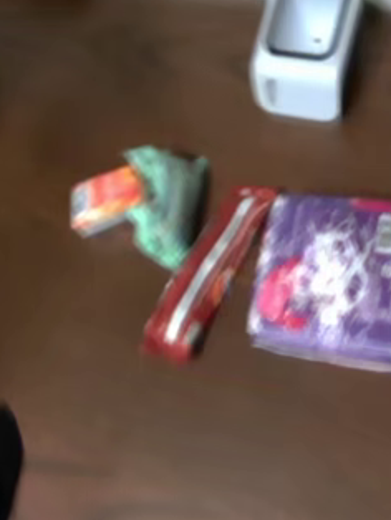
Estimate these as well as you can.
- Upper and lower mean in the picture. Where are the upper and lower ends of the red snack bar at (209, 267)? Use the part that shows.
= (261, 182) and (156, 356)
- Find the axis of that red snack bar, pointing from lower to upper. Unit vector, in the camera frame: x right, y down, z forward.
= [0.50, -0.83, 0.22]
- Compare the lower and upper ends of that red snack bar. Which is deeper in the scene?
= Upper.
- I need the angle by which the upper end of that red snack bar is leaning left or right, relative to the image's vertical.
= Right by 31 degrees.
